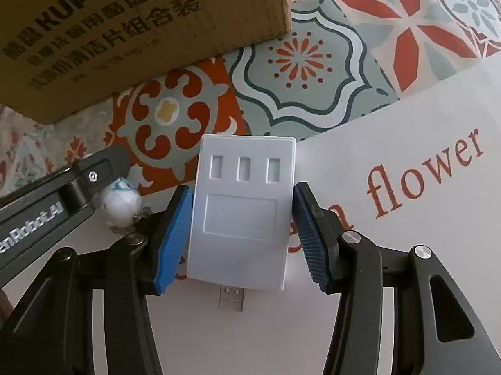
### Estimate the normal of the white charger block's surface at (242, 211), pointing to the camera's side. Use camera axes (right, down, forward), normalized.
[-0.12, -0.07, -0.99]

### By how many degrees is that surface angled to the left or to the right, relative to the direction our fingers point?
left by 11 deg

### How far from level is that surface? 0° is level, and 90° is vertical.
5 deg

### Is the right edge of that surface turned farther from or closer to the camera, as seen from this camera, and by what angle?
closer by 9 deg

